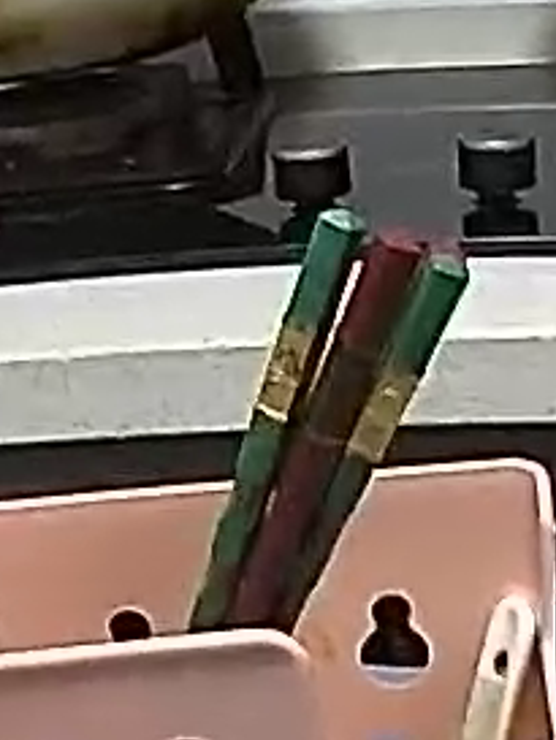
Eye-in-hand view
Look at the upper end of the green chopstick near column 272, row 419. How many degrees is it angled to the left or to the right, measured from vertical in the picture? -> Right by 19°.
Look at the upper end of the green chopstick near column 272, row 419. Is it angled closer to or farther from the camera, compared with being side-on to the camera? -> Closer.
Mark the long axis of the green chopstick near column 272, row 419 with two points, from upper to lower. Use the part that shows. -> column 344, row 207 and column 201, row 632
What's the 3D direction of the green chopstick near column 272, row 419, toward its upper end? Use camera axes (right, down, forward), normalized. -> [0.28, -0.86, -0.42]
